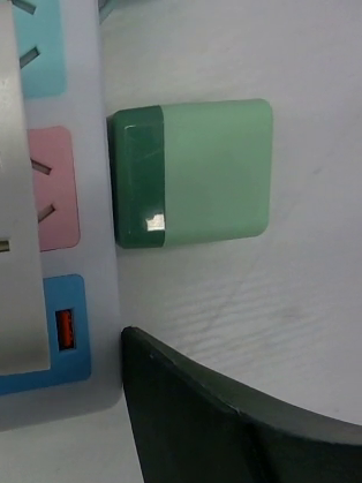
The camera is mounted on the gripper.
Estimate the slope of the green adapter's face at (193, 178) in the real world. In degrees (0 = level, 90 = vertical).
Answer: 10°
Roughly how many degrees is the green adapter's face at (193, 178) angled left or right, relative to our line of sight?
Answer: right by 23°
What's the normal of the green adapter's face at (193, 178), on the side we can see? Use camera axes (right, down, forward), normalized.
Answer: [0.38, 0.10, -0.92]
